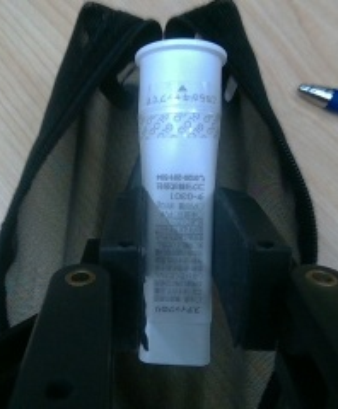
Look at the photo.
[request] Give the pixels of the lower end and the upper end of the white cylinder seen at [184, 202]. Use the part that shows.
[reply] [185, 364] and [183, 39]
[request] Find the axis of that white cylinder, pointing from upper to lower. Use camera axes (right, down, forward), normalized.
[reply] [0.01, 1.00, 0.04]
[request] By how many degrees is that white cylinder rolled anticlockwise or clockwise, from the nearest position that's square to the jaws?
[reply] 1° anticlockwise
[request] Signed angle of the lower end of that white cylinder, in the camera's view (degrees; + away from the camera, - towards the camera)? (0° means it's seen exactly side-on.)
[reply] 2
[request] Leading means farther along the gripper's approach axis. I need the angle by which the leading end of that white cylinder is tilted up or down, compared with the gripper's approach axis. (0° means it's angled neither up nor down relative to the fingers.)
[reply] 75° up
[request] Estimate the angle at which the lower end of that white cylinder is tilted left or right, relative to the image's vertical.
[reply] 0°
